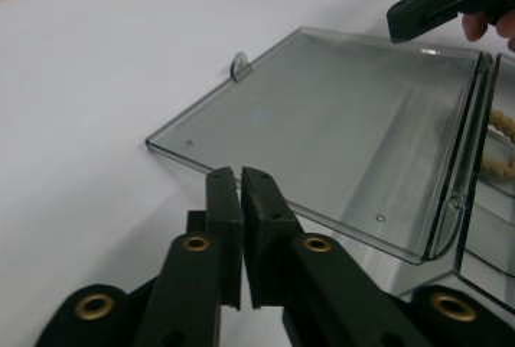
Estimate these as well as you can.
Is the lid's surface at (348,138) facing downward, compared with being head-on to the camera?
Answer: no
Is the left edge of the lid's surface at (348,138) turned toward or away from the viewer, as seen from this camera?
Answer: toward
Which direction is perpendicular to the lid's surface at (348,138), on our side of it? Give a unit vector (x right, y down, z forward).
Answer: x=0.27, y=-0.61, z=-0.75
